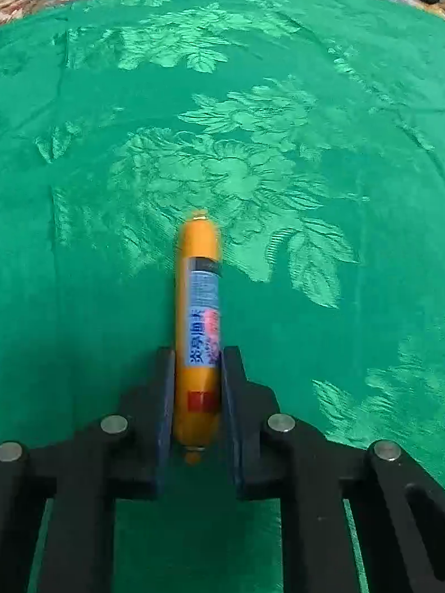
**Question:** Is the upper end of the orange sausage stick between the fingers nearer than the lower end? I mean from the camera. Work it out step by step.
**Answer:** Ends: upper (198, 211); lower (198, 462)
Axis, lower to upper (right, down, forward): (-0.03, -0.95, 0.32)
Result: no

